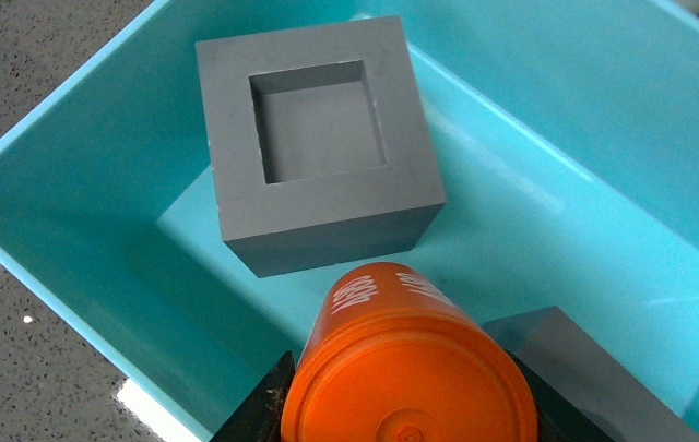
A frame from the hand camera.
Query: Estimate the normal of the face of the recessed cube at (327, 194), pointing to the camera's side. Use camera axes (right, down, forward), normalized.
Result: (0.04, -0.32, -0.95)
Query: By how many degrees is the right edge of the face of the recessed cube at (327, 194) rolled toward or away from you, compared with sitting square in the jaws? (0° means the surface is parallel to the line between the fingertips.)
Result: Away by 2°.
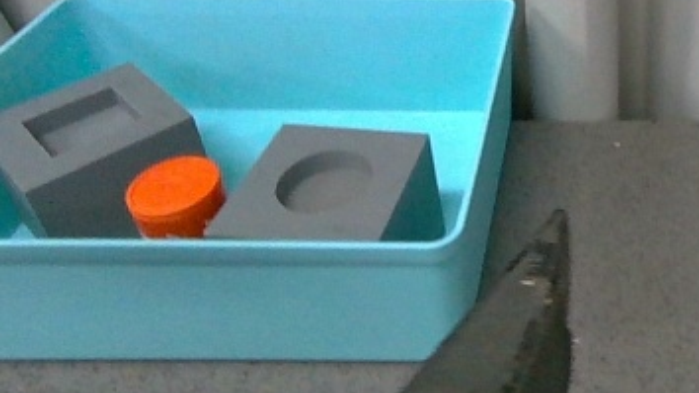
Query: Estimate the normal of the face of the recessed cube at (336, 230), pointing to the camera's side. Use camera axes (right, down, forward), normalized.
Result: (-0.18, -0.74, -0.65)
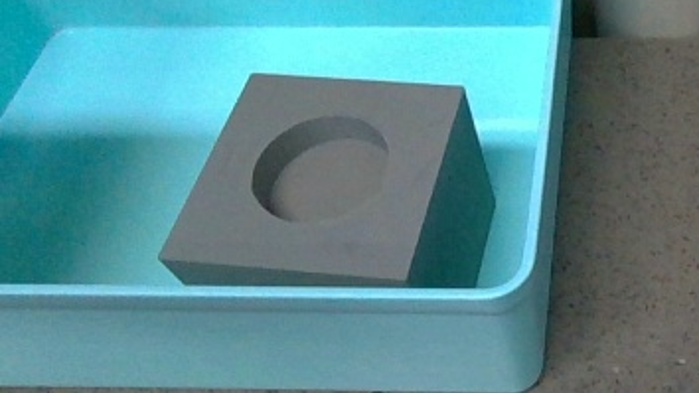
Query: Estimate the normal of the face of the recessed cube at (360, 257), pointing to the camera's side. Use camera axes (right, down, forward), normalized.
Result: (-0.29, -0.59, -0.76)
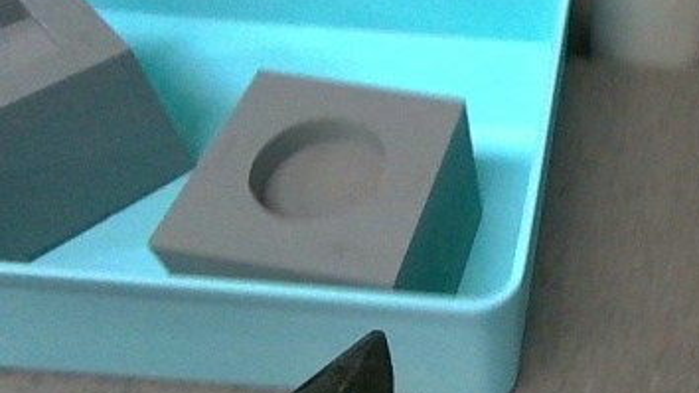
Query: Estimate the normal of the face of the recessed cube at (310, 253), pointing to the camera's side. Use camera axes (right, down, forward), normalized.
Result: (-0.20, -0.60, -0.77)
